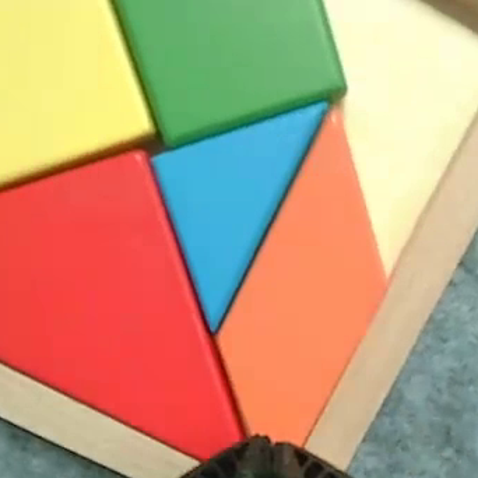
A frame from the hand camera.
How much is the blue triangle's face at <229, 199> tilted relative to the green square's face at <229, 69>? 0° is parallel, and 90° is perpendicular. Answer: 0°
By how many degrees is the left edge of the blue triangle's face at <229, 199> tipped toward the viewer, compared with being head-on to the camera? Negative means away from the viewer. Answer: -7
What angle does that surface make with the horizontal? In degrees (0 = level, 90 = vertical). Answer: 1°
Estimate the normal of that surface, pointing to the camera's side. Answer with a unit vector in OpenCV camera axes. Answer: x=-0.10, y=0.03, z=-0.99
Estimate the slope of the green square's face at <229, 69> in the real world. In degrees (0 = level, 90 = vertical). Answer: 1°
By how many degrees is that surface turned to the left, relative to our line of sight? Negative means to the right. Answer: 6
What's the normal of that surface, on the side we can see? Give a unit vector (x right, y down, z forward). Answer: x=-0.10, y=0.02, z=-0.99
